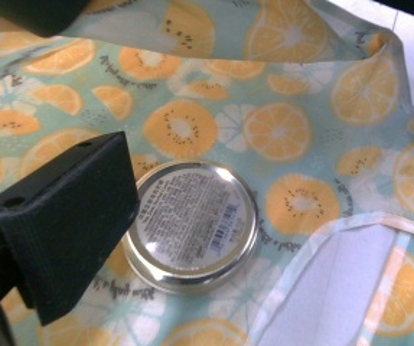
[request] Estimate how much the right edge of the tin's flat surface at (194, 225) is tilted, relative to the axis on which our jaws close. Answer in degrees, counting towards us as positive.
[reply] -11
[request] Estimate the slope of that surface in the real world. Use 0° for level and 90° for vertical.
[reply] 0 deg
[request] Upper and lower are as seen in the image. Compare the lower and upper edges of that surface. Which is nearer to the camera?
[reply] the lower edge
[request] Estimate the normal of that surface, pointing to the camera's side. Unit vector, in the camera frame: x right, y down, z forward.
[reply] (0.03, -0.50, -0.86)
